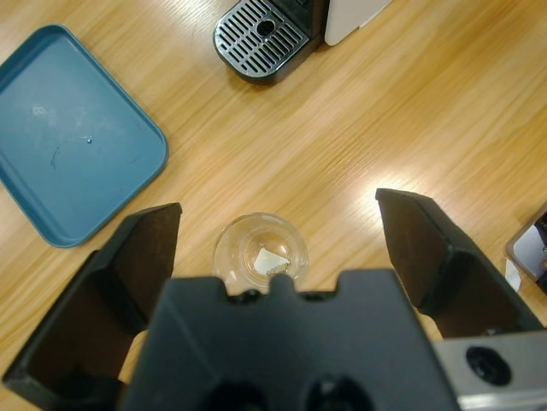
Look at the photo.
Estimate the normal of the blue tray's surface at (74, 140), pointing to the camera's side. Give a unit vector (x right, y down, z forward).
x=-0.07, y=-0.12, z=-0.99
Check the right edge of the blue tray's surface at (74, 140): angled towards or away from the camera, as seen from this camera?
Towards
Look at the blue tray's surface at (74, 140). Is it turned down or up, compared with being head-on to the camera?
Up
